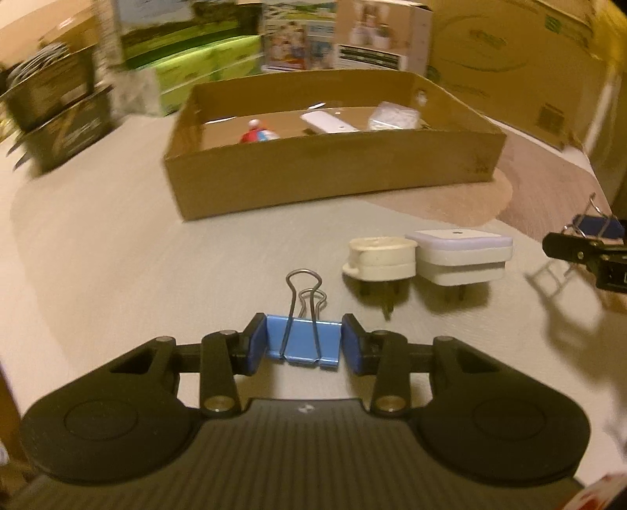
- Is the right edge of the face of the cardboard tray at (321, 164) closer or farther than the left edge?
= Farther
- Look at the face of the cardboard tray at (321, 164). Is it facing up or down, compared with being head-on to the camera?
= Down
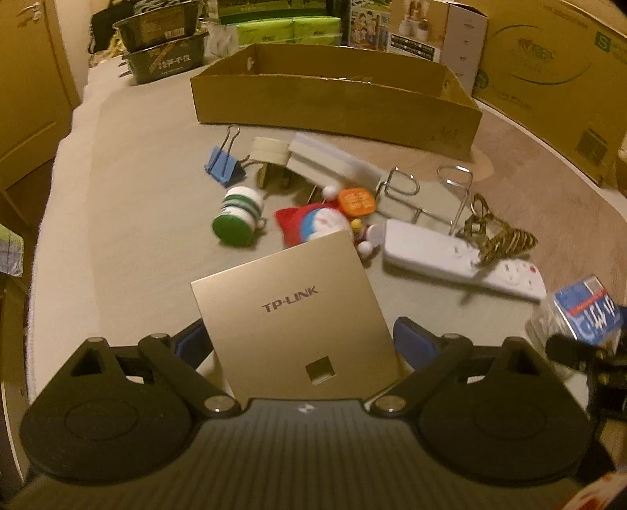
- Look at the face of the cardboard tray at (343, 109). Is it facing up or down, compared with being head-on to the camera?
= Down
